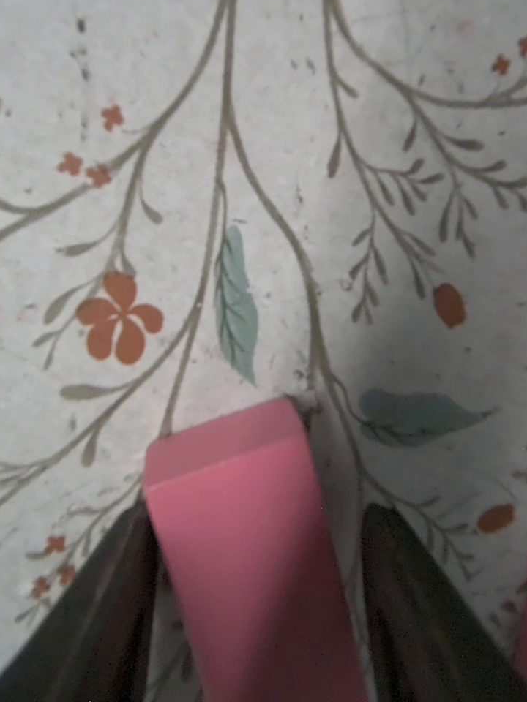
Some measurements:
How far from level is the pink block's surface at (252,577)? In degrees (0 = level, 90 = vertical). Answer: 6 degrees
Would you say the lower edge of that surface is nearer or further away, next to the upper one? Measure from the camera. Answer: Further away
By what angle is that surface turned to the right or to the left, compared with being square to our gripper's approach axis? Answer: 8 degrees to the right
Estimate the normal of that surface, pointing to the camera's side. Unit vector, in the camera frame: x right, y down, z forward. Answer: x=0.12, y=0.23, z=-0.97
